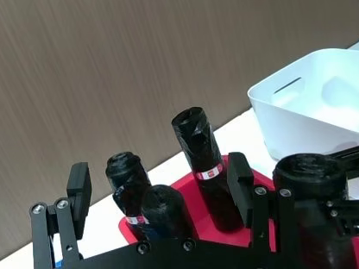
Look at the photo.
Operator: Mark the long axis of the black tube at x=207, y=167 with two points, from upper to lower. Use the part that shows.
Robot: x=187, y=109 and x=229, y=231
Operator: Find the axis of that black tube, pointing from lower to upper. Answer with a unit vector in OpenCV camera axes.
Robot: (-0.30, -0.87, -0.39)
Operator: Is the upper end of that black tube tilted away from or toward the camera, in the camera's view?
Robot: Toward
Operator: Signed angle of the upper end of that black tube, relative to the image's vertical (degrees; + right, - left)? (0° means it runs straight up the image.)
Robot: -19
